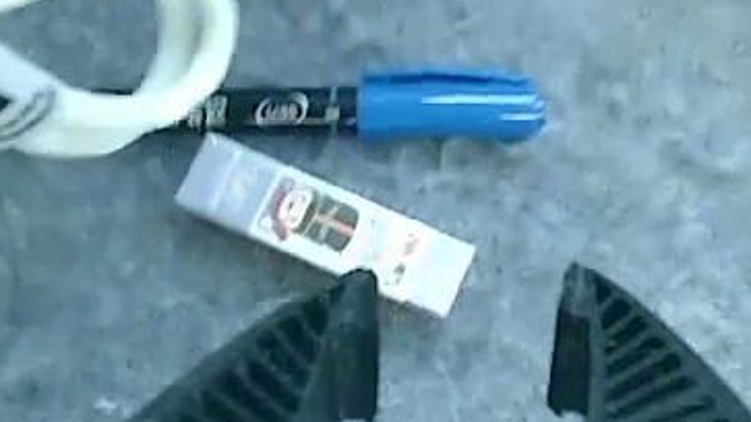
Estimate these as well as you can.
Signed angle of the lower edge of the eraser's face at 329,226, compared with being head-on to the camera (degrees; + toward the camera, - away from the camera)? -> 8
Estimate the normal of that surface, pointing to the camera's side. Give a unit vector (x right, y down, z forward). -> [-0.05, -0.15, -0.99]
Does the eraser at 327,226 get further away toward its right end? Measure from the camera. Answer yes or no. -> no
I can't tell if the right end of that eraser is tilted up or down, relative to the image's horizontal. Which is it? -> down
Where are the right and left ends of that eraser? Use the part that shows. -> 463,282 and 188,170
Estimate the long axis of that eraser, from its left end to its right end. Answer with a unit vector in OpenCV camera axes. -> [0.92, 0.38, -0.10]
